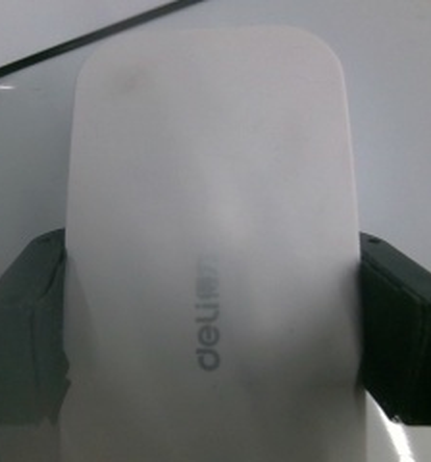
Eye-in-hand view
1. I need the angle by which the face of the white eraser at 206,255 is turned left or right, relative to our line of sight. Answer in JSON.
{"direction": "right", "degrees": 3}
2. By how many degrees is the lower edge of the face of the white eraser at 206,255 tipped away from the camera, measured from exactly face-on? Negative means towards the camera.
-7
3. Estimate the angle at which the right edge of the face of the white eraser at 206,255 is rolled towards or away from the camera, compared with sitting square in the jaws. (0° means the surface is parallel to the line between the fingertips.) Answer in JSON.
{"direction": "towards", "degrees": 4}
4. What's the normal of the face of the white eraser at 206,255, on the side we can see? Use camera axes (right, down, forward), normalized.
(0.06, -0.18, -0.98)
